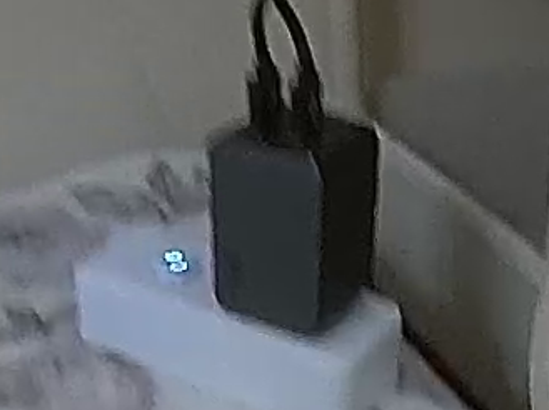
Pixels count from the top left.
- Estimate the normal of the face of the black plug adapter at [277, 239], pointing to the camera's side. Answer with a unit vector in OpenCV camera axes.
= x=-0.45, y=0.41, z=-0.80
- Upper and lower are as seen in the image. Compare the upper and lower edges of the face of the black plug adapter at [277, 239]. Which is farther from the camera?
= Lower.
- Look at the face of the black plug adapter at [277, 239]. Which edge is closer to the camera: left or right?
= Right.
